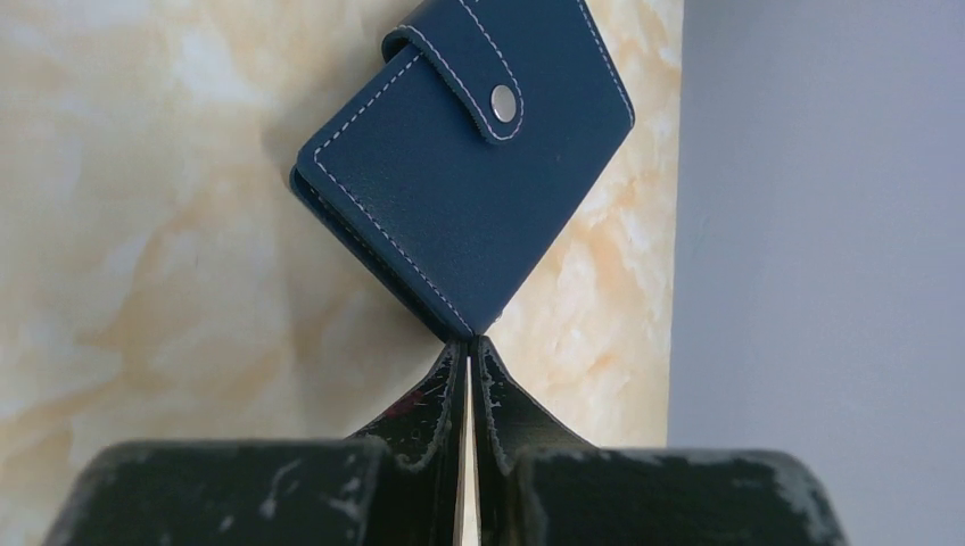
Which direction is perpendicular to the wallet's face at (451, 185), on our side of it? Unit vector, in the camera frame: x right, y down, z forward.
[0.58, 0.10, -0.81]

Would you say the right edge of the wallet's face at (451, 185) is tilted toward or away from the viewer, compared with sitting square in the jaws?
away

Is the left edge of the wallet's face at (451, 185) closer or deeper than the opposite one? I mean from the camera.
closer

